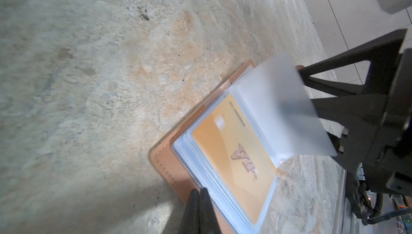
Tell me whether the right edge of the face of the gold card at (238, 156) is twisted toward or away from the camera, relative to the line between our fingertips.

Away from the camera.

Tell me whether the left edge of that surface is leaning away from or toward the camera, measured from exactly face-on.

Toward the camera.

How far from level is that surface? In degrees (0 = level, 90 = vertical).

3 deg.

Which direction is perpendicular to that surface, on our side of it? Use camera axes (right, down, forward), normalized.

x=0.57, y=-0.20, z=-0.80

